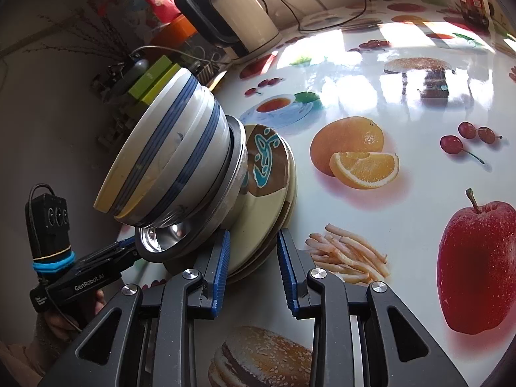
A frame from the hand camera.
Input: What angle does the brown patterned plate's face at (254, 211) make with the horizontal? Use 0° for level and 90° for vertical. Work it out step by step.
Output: Normal (right, down, forward): (-0.51, -0.40, -0.76)
Up: (-0.53, -0.47, -0.71)
Result: 5°
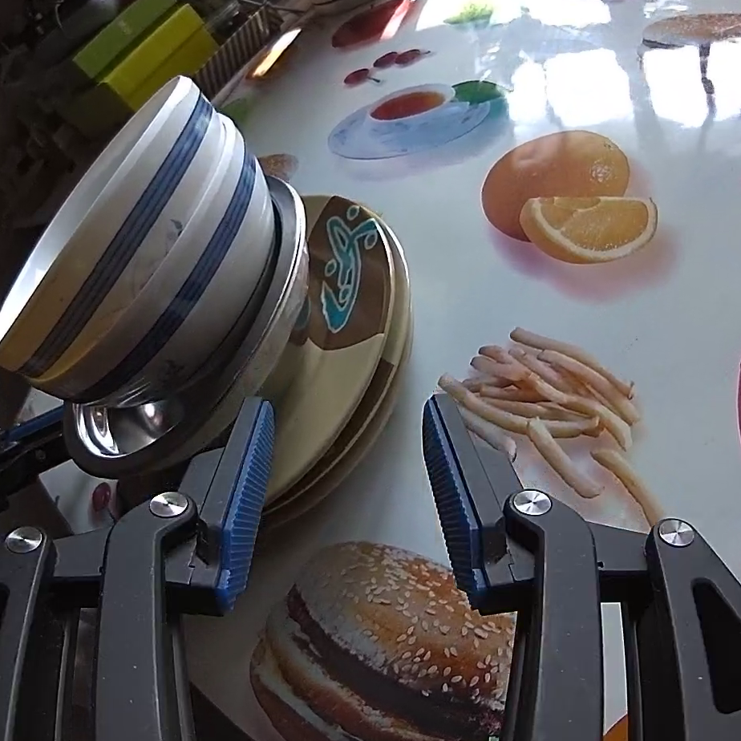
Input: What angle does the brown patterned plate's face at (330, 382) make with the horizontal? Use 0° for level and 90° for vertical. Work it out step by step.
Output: Normal (right, down, forward): (-0.49, -0.49, -0.72)
Up: (-0.47, -0.43, -0.77)
Result: 5°
